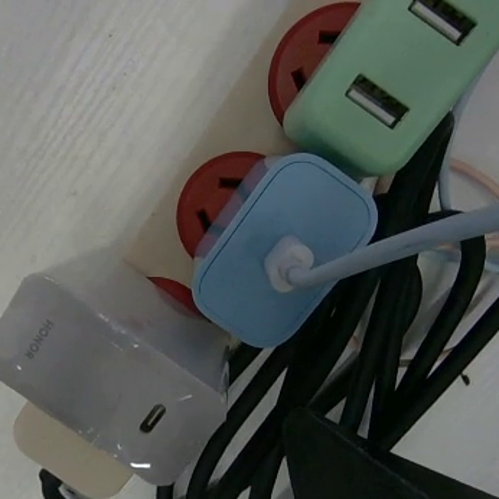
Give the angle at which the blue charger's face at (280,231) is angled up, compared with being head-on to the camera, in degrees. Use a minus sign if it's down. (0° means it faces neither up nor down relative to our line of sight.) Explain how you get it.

Normal (right, down, forward): [0.09, 0.15, -0.98]
Result: -7

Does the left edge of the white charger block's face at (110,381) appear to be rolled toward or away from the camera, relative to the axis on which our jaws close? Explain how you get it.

Normal (right, down, forward): [0.06, 0.08, -0.99]
Line between the fingertips: [0.98, 0.02, 0.21]
Result: away

